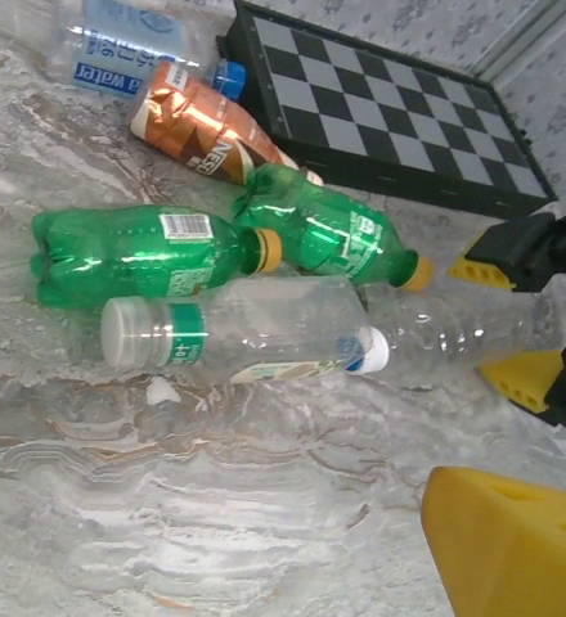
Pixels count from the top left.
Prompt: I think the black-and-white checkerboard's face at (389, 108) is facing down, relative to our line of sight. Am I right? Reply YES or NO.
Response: NO

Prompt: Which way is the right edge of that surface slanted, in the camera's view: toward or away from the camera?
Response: away from the camera

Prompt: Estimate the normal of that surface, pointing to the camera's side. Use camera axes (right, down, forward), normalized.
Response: x=0.53, y=-0.46, z=-0.72

